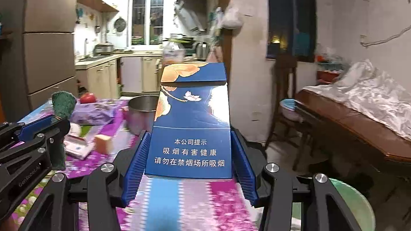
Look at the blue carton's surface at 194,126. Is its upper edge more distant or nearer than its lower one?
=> more distant
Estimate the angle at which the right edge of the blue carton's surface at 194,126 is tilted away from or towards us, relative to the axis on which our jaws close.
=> towards us by 4°
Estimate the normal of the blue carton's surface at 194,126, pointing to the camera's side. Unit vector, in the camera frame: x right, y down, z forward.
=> (0.00, -0.50, -0.87)
